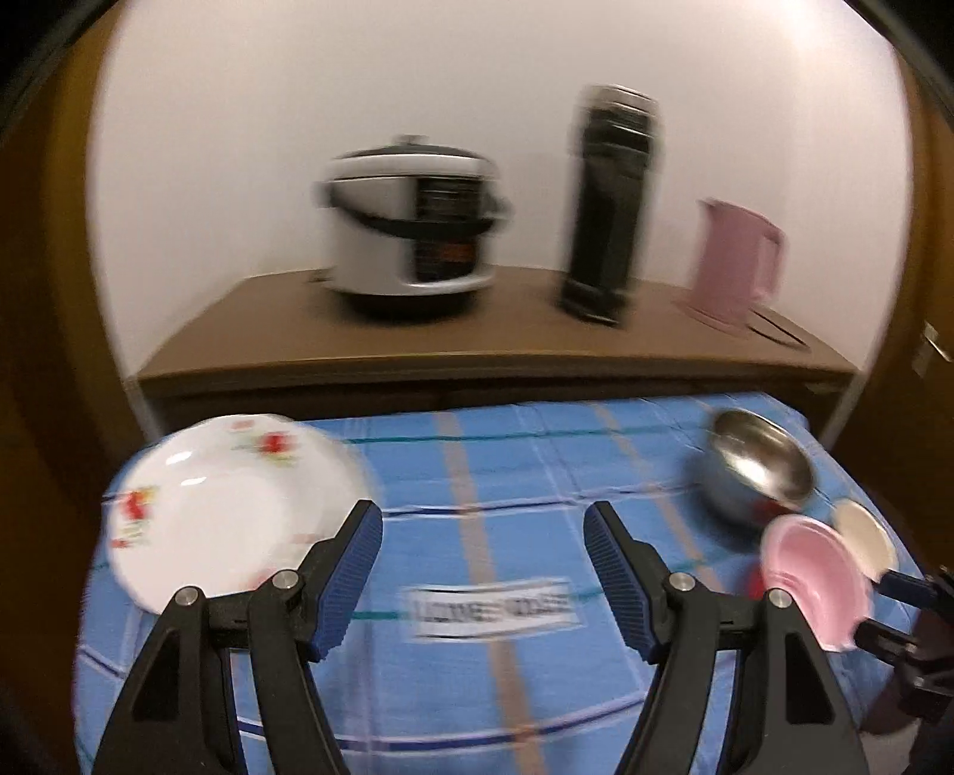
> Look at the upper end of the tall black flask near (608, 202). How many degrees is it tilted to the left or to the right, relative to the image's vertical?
8 degrees right
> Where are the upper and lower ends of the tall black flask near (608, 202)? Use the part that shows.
(621, 87) and (587, 320)
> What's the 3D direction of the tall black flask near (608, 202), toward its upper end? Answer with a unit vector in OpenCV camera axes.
[0.08, -0.86, -0.51]
